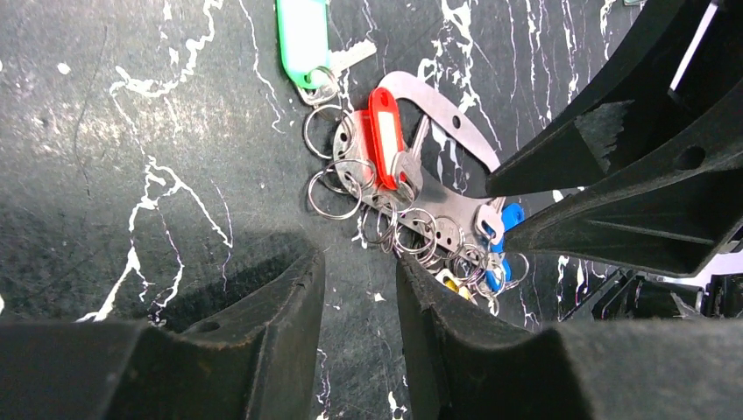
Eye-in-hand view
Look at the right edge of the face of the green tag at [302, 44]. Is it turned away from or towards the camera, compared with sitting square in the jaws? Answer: away from the camera
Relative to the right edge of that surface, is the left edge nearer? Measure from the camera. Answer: yes
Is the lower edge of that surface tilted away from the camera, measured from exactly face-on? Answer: no
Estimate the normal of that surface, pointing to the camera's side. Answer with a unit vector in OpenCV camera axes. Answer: x=0.63, y=-0.08, z=-0.77
